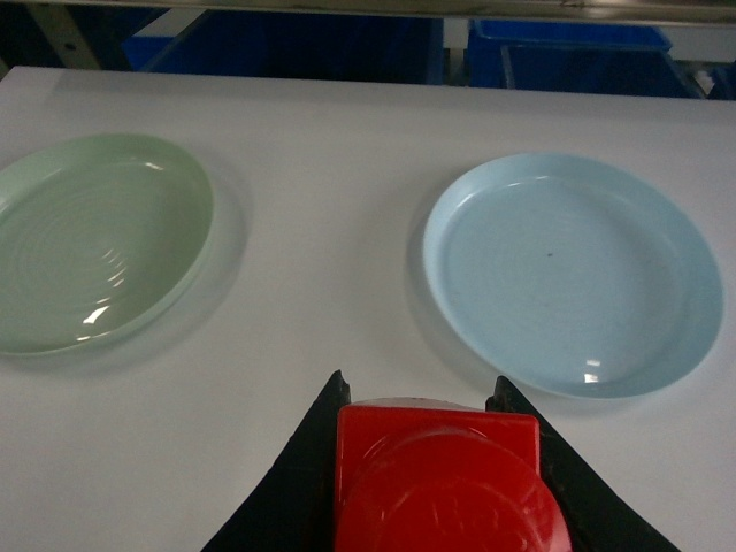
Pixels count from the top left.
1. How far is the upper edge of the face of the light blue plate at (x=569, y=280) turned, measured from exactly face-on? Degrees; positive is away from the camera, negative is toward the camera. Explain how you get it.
Normal (right, down, forward): (-0.01, -0.53, -0.85)
Result: 33
